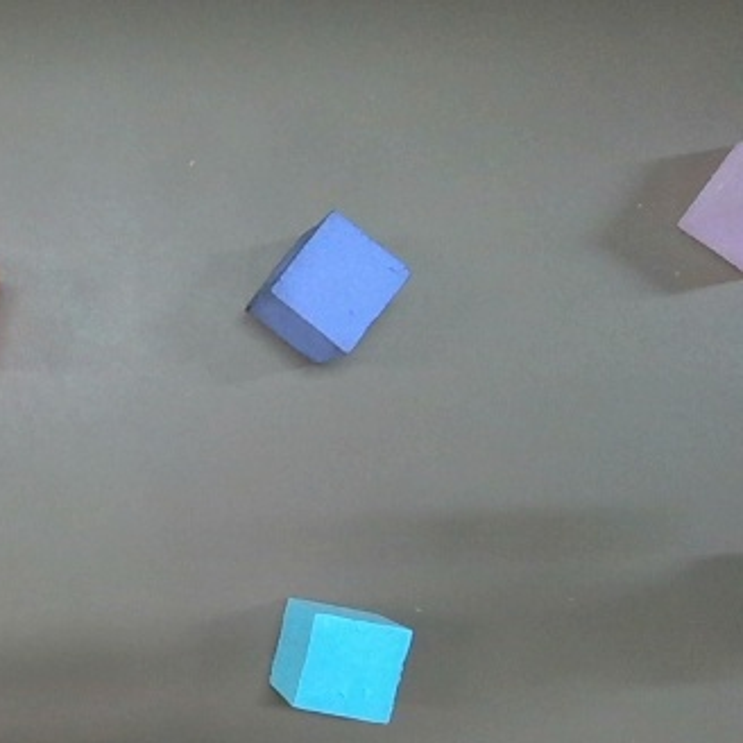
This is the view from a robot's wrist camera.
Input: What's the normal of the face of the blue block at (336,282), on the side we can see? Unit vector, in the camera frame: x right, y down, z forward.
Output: [0.33, -0.08, -0.94]
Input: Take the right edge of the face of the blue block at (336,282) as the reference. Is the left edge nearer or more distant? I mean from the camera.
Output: Nearer
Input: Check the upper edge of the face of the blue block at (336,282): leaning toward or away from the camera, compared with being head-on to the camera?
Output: Away
